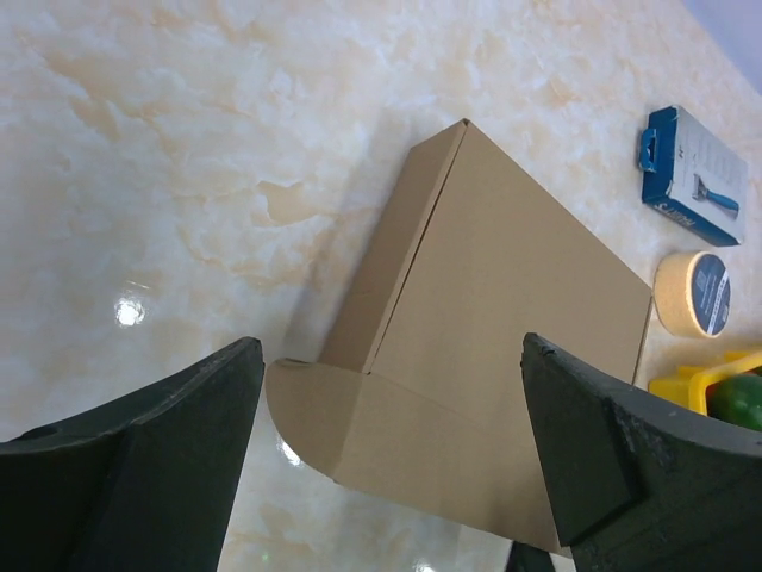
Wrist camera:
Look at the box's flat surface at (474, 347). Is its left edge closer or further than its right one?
closer
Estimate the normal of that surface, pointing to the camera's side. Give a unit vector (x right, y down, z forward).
(0.54, -0.05, -0.84)
